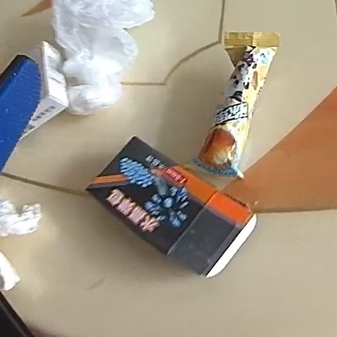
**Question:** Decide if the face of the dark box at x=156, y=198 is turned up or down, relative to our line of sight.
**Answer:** Up.

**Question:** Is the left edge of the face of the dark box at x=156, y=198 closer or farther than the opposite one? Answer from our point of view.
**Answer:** Farther.

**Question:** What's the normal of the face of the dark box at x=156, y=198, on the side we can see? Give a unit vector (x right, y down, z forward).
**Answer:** (-0.32, -0.32, -0.89)

